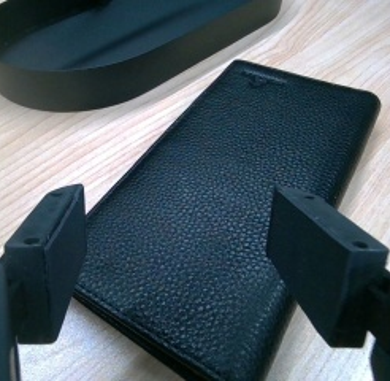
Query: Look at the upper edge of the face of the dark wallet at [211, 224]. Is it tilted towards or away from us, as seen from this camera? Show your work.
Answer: Normal (right, down, forward): (0.05, -0.65, -0.76)
Result: Away from us.
